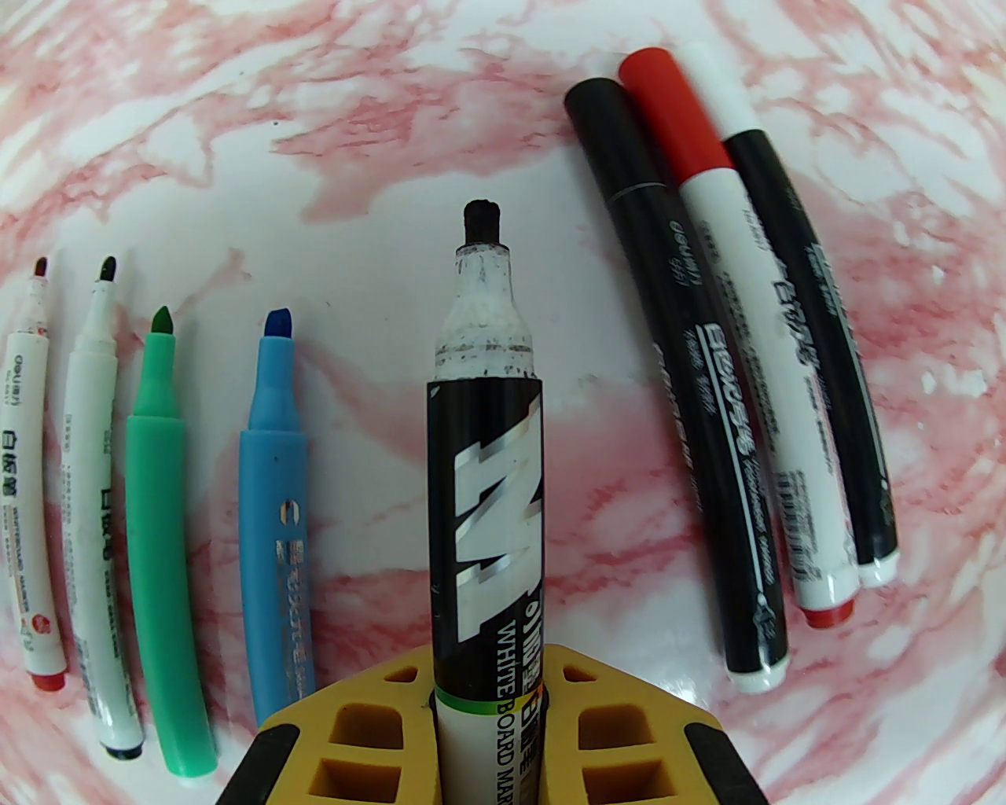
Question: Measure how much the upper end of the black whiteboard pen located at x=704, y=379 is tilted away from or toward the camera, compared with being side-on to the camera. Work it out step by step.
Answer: Ends: upper x=590, y=79; lower x=759, y=692
Axis, lower to upper (right, down, forward): (-0.25, -0.96, 0.10)
Result: away by 3°

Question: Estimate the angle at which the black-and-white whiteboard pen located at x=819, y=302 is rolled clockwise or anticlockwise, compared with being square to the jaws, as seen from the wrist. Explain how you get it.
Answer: Ends: upper x=690, y=43; lower x=878, y=586
Axis, lower to upper (right, down, forward): (-0.27, -0.96, 0.10)
Fingers: (-0.07, -0.45, 0.89)
Result: anticlockwise by 18°

